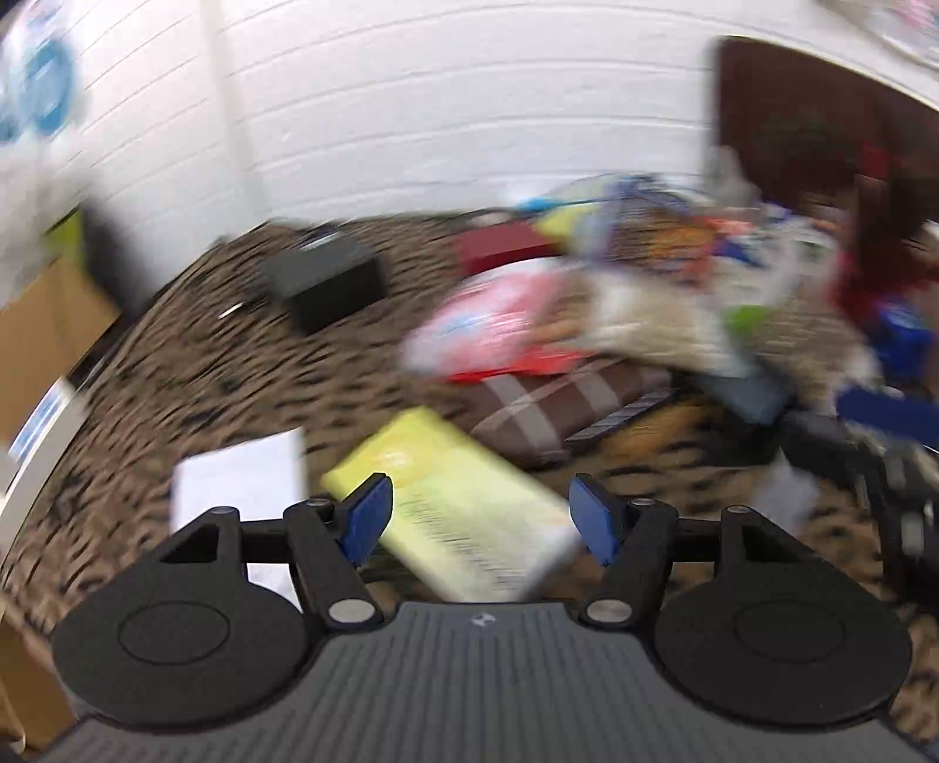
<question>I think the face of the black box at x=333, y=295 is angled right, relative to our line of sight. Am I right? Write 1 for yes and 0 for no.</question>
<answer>1</answer>
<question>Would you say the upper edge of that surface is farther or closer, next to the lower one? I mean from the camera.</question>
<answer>closer</answer>
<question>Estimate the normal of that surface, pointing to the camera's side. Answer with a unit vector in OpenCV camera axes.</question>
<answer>[0.62, 0.41, -0.67]</answer>
